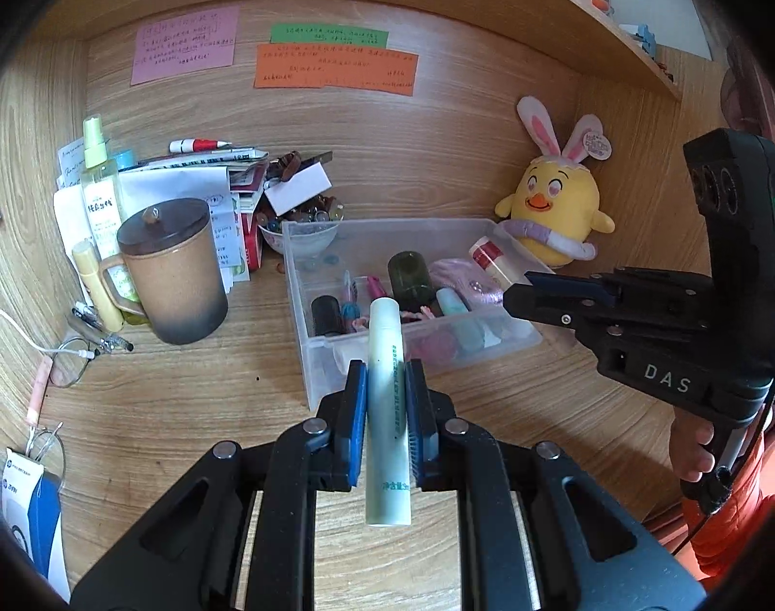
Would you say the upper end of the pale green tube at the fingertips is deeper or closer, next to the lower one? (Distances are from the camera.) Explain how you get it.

Ends: upper [384, 297]; lower [387, 525]
Axis, lower to upper (right, down, forward): (-0.02, -0.78, 0.63)
Result: deeper

